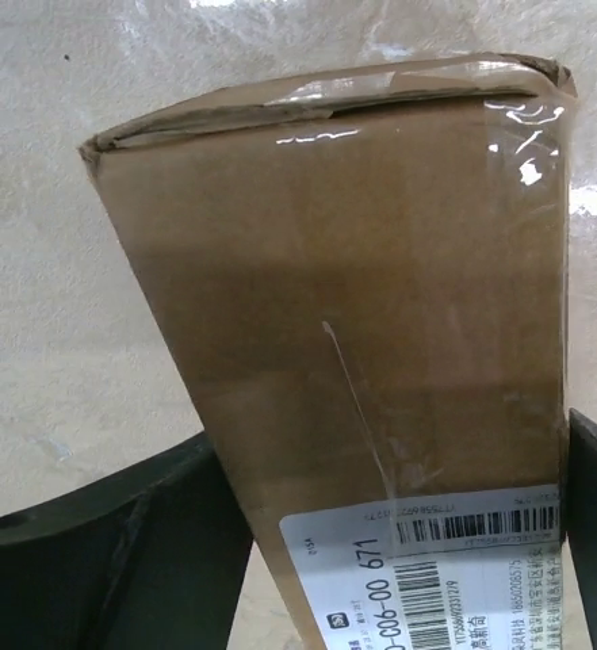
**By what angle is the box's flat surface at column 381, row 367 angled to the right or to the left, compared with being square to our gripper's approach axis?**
Right by 1°.

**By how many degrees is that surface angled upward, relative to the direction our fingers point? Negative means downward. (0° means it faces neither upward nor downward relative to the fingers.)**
20

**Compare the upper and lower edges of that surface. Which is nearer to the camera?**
Upper.

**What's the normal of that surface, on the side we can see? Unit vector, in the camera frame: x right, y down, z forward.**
(-0.20, 0.47, -0.86)

